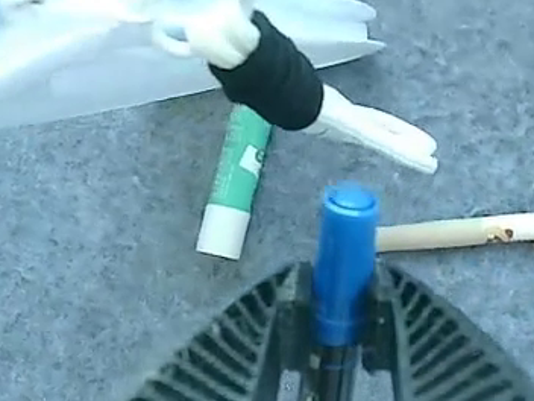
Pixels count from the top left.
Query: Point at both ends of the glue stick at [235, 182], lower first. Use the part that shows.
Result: [214, 256] and [255, 109]
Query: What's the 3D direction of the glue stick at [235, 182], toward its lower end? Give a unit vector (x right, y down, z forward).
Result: (-0.25, 0.96, -0.10)
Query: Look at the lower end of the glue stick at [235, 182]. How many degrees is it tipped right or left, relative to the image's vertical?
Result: 16° left
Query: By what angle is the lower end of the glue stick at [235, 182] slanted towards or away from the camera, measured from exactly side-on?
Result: 7° towards the camera
